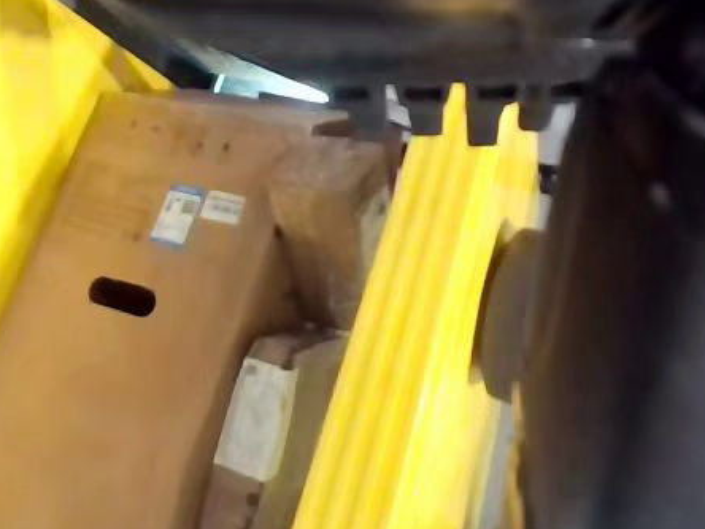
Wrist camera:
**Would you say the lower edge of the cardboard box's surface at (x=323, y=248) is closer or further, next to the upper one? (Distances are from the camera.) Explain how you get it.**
Normal (right, down, forward): (-0.38, 0.62, -0.69)
Result: Further

